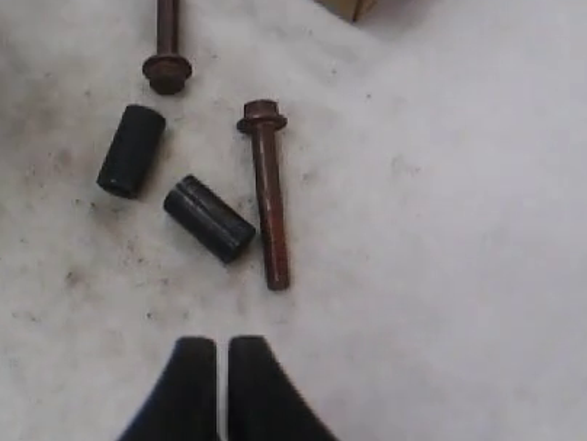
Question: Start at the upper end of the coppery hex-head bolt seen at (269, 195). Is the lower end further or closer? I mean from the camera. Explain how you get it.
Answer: Ends: lower (280, 290); upper (258, 100)
Axis, upper to lower (right, down, forward): (0.12, 0.97, -0.23)
Result: closer

